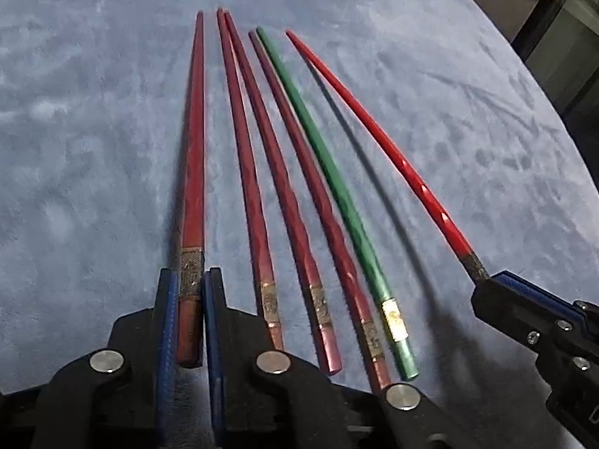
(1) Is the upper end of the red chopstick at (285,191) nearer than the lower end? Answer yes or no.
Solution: No
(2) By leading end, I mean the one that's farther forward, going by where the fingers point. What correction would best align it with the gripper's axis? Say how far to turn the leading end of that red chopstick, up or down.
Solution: Turn it 39 degrees down
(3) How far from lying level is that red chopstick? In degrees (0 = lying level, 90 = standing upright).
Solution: 1 degree
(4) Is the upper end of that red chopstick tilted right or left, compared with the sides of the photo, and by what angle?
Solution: 17 degrees left
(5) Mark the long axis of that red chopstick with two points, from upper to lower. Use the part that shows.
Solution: (225,11) and (333,374)
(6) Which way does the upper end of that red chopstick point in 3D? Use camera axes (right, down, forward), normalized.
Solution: [-0.26, -0.87, 0.42]
